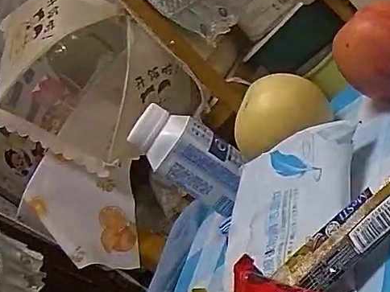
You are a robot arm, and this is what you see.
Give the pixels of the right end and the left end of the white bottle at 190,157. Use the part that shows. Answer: 243,197 and 138,118
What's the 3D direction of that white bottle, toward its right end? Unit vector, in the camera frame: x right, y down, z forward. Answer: [0.79, 0.60, 0.07]
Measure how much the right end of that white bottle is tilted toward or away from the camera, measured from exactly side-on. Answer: Away by 5°.
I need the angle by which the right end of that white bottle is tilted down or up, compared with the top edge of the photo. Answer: Down by 37°.
